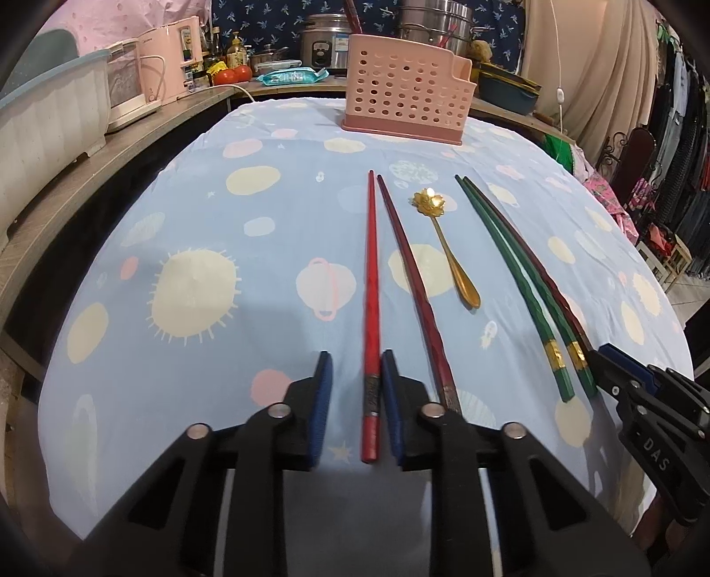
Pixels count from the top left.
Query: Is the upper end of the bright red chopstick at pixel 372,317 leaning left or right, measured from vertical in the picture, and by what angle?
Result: 0 deg
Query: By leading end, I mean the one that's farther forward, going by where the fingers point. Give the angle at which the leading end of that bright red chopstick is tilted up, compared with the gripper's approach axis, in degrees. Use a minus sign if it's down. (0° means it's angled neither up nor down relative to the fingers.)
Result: 35
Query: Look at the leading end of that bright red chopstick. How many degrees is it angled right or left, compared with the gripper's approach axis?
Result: right by 3 deg
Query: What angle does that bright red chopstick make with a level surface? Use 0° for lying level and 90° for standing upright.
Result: 0 deg
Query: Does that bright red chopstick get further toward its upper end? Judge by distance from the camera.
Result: yes
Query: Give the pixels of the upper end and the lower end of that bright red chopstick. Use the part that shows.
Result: 371,170 and 369,462
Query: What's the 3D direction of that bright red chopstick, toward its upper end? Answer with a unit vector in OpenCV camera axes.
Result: (0.04, -0.77, 0.64)
